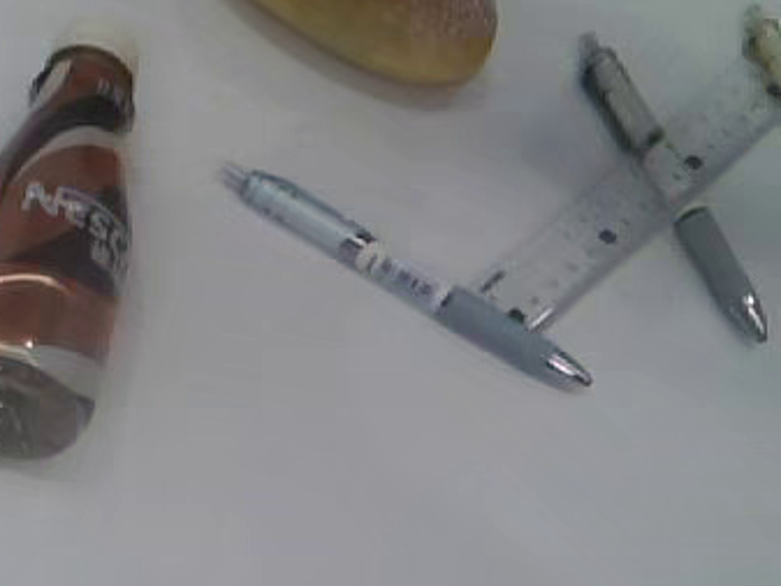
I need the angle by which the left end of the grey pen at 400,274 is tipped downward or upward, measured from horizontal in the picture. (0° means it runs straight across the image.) Up by 31 degrees.
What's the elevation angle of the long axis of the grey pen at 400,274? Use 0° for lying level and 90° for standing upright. 0 degrees.
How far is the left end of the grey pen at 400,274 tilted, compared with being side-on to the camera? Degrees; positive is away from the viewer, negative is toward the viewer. 4
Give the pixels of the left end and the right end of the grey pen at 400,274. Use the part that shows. 224,168 and 588,387
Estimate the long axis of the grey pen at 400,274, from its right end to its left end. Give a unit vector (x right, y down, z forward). x=-0.84, y=-0.54, z=0.07
